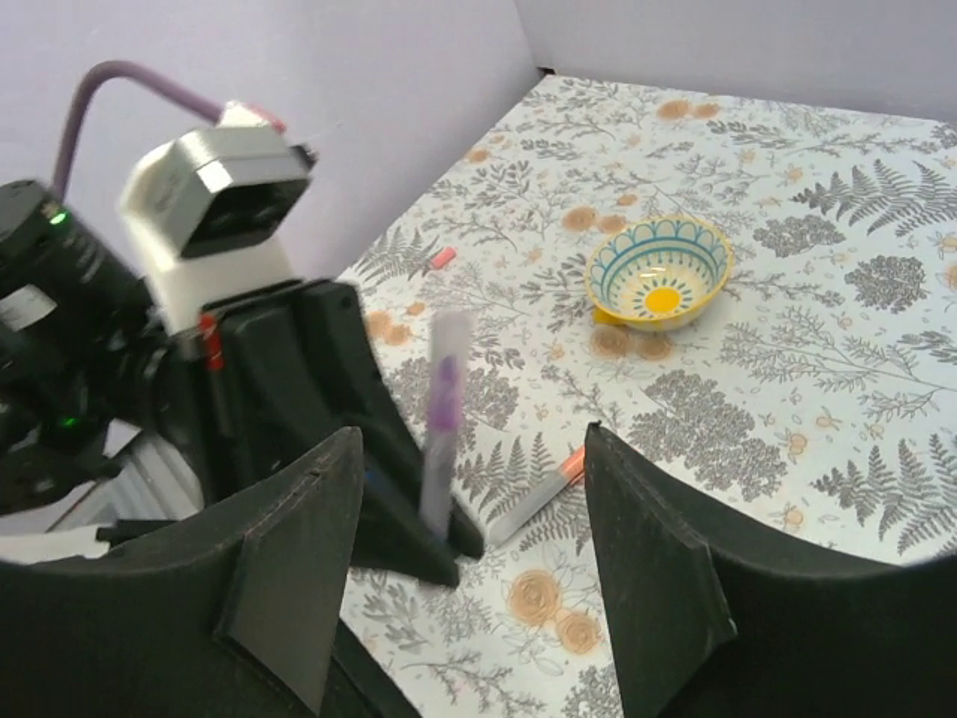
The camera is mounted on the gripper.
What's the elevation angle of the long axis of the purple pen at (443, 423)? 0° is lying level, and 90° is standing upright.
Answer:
53°
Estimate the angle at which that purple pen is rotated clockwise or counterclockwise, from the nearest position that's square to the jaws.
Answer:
clockwise by 7°
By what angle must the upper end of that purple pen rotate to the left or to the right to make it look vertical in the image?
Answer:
turn it to the left by 5°
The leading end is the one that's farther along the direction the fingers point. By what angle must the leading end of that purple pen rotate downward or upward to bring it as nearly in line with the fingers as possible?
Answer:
turn it downward by 66°
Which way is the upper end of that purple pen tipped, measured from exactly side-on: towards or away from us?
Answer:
towards us
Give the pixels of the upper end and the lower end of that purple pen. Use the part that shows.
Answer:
(454, 312) and (432, 538)
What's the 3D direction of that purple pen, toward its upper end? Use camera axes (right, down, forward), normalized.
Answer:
x=0.11, y=-0.90, z=-0.43
